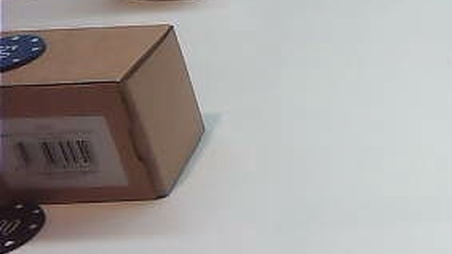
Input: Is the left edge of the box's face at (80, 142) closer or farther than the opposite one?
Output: Farther.
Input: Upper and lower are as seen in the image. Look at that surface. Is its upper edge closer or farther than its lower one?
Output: Closer.
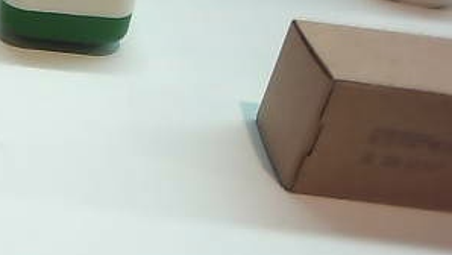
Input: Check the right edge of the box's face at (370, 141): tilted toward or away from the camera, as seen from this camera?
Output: Away.
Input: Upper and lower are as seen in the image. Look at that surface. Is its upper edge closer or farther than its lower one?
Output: Closer.
